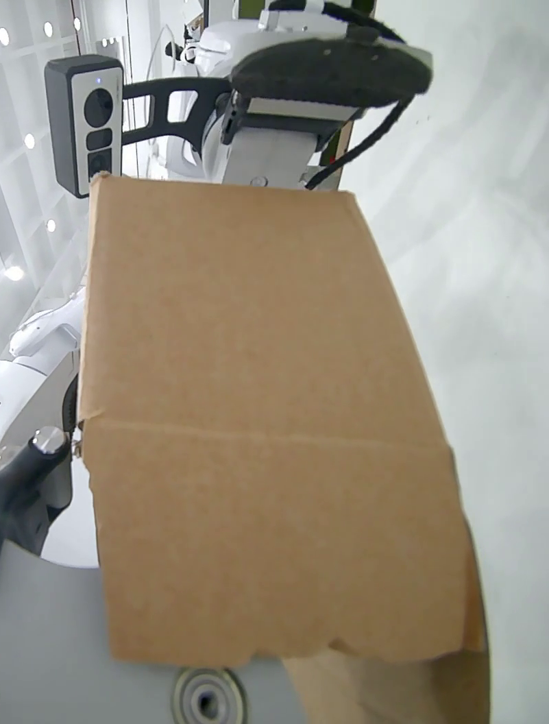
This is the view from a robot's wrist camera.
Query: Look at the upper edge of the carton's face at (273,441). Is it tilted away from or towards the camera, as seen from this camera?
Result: Away from the camera.
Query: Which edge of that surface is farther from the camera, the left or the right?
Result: The right edge.
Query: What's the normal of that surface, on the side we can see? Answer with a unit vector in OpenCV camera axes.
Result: (0.43, -0.44, -0.79)
